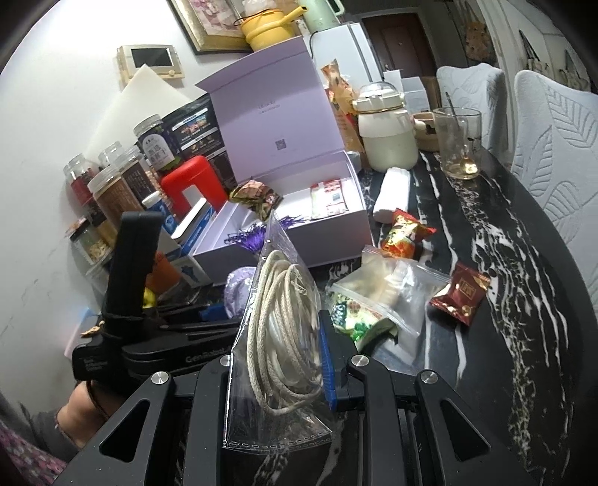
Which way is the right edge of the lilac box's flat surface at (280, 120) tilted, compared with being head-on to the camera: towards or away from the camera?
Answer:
Towards the camera
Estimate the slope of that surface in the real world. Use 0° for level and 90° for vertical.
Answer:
69 deg
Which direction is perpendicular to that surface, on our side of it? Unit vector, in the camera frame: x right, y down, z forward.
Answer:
(-0.19, 0.32, -0.93)
